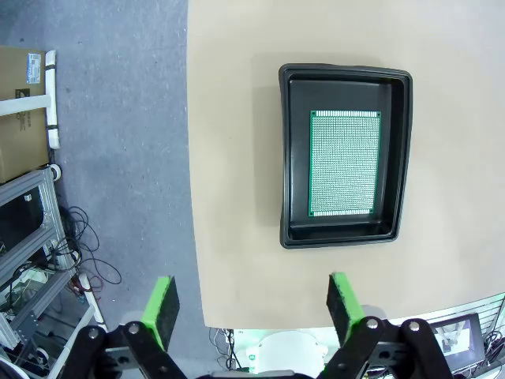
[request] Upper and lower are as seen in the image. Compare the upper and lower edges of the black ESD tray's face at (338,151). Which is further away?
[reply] the lower edge
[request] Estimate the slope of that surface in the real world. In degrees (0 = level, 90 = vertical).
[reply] 1 degree
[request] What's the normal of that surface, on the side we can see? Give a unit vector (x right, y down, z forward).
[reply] x=-0.02, y=0.34, z=-0.94
